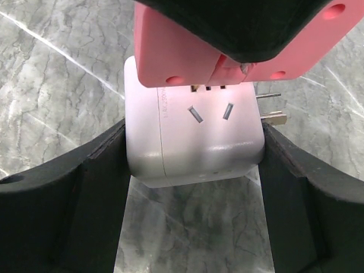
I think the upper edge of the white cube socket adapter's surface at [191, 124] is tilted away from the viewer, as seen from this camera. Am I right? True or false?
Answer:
true
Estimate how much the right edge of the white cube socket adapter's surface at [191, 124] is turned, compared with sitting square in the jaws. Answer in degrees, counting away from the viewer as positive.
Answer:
4
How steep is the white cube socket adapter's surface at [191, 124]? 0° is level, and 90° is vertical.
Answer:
2°
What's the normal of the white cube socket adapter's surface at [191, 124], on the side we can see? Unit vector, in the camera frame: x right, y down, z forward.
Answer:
(-0.02, -0.25, -0.97)
